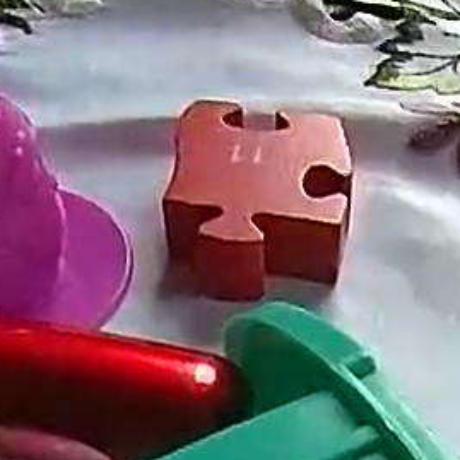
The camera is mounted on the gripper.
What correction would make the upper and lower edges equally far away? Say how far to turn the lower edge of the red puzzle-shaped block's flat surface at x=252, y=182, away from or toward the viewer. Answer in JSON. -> {"turn": "away", "degrees": 53}
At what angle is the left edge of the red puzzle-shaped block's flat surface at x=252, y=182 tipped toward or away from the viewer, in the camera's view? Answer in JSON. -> {"direction": "none", "degrees": 0}
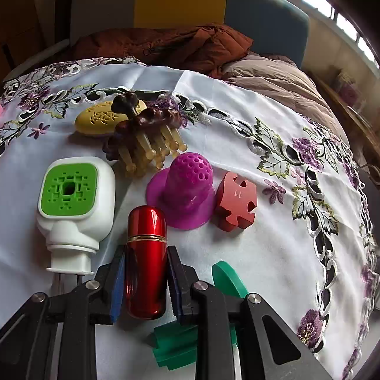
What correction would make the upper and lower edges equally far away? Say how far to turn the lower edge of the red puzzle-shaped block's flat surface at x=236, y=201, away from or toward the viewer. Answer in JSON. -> {"turn": "away", "degrees": 30}
